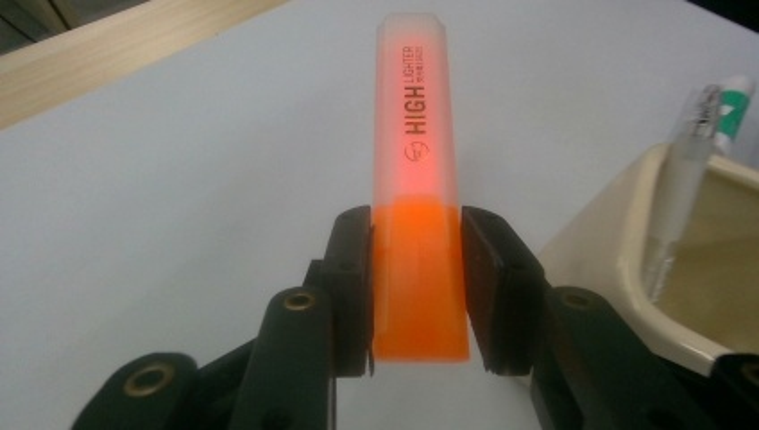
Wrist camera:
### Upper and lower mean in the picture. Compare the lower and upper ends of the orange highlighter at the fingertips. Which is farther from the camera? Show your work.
Ends: upper column 408, row 13; lower column 420, row 361
Axis, lower to upper (right, down, forward): (0.01, -0.90, 0.44)
Result: Upper.

